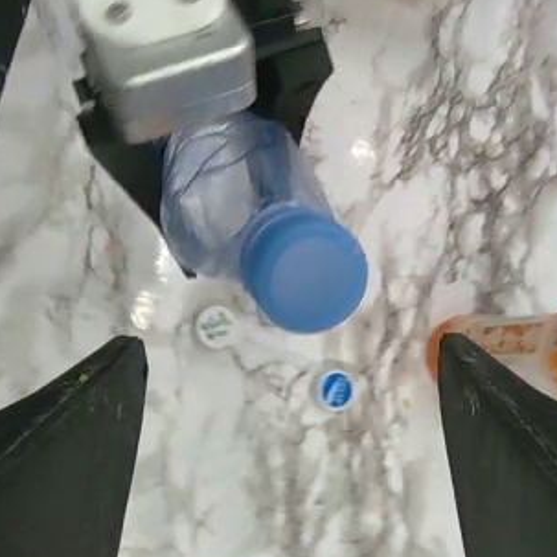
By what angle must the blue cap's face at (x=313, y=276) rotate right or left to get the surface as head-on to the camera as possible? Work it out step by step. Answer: Normal (right, down, forward): [0.27, 0.31, -0.91]
Result: turn it 20° left
